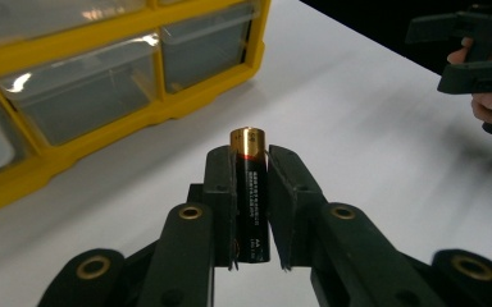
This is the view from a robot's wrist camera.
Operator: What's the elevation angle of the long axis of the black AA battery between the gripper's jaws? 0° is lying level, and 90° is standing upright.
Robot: 21 degrees
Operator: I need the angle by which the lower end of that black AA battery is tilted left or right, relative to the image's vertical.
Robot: 2 degrees right
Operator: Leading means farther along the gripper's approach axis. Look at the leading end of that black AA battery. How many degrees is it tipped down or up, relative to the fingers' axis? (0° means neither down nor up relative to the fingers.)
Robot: 57 degrees up
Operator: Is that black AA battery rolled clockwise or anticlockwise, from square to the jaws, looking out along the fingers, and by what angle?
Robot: 0 degrees
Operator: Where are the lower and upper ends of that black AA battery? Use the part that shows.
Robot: (253, 262) and (249, 128)
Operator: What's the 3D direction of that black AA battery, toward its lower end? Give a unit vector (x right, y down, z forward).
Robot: [0.03, 0.96, -0.27]
